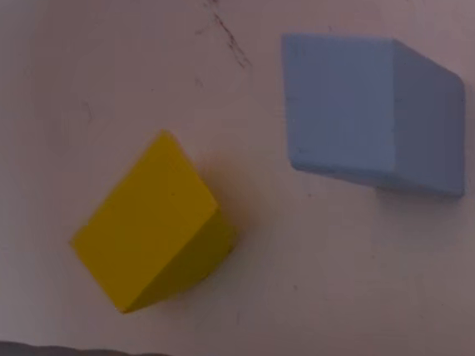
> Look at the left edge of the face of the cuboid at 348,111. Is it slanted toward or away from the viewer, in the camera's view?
Away from the viewer
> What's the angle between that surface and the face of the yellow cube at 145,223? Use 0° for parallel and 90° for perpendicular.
0°
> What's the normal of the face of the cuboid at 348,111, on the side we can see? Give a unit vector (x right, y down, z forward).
x=-0.72, y=-0.04, z=-0.69
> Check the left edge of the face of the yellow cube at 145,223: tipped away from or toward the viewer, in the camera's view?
Away from the viewer
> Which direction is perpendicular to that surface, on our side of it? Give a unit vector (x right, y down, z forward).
x=-0.72, y=-0.03, z=-0.70
